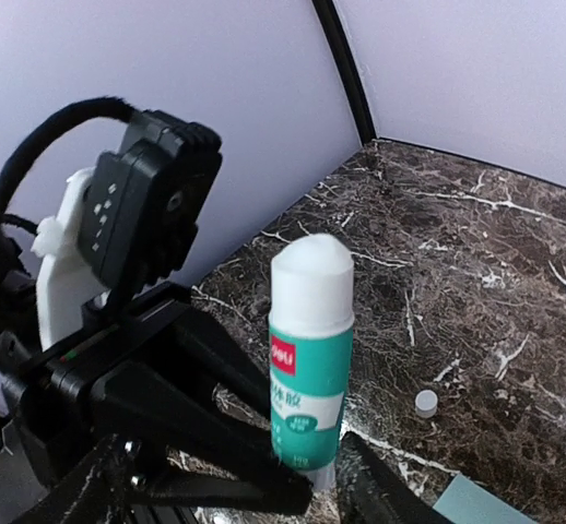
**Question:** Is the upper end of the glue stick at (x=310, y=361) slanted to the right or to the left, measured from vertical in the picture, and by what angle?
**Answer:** Right by 3 degrees.

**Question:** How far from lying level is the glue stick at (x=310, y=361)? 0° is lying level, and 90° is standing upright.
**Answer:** 58 degrees.

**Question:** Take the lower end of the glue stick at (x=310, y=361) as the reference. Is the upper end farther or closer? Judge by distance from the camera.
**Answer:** Closer.

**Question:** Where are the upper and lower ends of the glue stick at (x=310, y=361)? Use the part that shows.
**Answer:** (x=314, y=234) and (x=299, y=488)

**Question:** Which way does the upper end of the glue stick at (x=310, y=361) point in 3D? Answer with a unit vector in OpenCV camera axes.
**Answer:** [-0.01, -0.96, -0.27]

